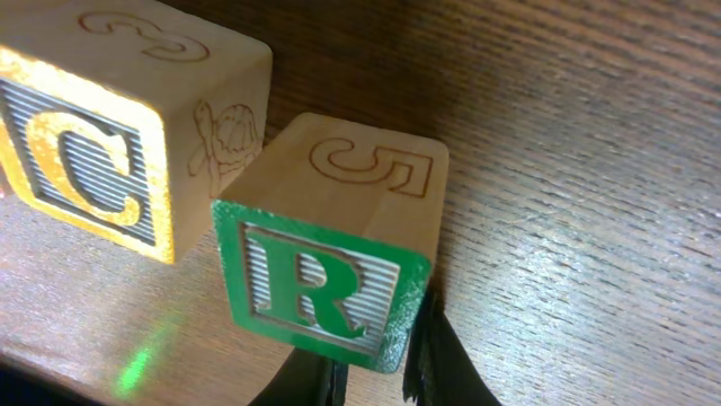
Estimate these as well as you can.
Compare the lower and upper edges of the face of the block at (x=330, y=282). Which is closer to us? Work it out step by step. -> Normal (right, down, forward): x=-0.25, y=0.56, z=-0.79
Result: Upper.
